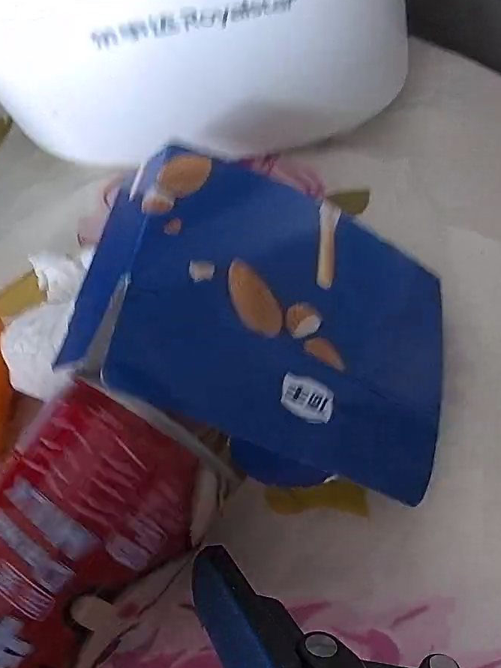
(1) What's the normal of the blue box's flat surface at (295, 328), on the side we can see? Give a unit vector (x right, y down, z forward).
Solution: x=0.42, y=-0.44, z=-0.79
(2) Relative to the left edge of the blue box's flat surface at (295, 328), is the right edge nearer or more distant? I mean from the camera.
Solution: more distant
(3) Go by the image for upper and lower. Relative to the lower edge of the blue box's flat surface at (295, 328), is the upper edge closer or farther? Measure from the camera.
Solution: farther
